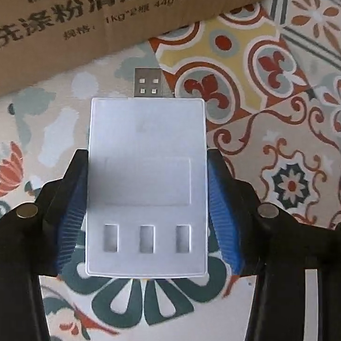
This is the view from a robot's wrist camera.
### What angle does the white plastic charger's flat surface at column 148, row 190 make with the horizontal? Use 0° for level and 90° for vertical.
2°

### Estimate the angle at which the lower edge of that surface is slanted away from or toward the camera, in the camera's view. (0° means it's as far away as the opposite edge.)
1° toward the camera

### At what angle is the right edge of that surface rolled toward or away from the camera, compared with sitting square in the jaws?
0°

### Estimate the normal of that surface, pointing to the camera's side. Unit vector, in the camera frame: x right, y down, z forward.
[0.10, -0.09, -0.99]

